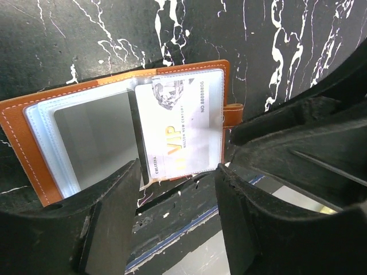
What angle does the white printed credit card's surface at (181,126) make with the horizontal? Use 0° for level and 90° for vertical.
27°.
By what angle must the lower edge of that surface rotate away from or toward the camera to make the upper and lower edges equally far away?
Turn it toward the camera by 24°.
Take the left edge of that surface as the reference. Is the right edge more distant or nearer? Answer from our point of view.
More distant.
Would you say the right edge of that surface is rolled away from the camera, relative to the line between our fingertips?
Yes.
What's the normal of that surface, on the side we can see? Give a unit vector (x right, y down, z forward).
[0.16, 0.45, -0.88]
